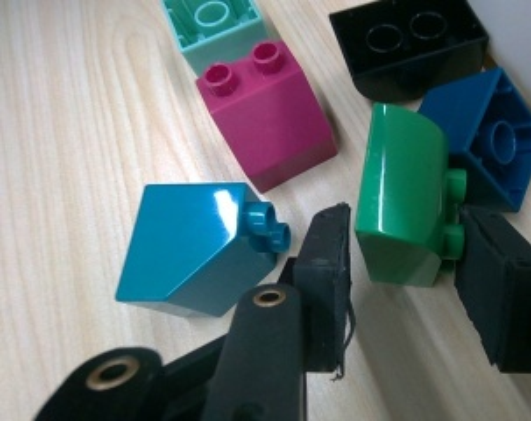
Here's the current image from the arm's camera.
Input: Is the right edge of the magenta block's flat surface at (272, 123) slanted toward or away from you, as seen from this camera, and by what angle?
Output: away by 3°
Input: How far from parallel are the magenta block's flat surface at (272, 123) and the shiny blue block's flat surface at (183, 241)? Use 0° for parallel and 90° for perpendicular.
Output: 45°
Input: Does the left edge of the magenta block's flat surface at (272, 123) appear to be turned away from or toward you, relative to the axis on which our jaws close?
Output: toward
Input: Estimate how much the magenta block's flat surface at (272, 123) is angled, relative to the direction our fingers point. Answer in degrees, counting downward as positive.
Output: 1
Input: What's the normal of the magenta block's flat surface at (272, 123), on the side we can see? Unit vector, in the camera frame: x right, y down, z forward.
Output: (0.05, 0.31, -0.95)
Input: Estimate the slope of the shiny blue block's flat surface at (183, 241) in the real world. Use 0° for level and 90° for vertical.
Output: 1°
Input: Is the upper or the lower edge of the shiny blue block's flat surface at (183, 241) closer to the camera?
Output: lower
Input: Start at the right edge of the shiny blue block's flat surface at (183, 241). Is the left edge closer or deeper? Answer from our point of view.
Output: deeper
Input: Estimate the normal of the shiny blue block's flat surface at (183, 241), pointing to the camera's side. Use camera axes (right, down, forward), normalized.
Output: (-0.29, -0.38, -0.88)
